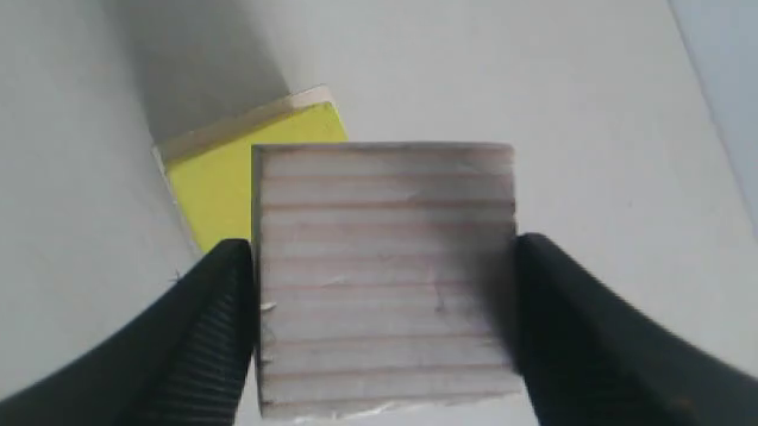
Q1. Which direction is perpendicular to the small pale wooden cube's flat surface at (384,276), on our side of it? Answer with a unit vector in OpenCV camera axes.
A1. [0.19, 0.05, -0.98]

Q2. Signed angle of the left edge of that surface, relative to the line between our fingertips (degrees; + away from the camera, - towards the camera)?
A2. -10

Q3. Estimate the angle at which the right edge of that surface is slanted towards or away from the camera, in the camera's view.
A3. away by 12°

